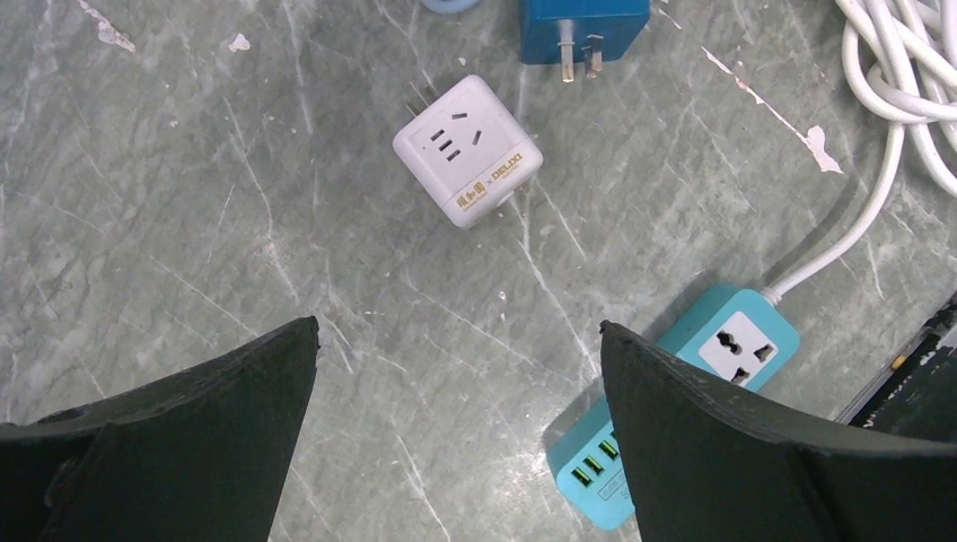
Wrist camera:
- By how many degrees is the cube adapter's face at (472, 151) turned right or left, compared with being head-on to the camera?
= left by 1 degree
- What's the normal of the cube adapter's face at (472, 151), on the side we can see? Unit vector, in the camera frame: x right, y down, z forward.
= (-0.01, 0.03, -1.00)
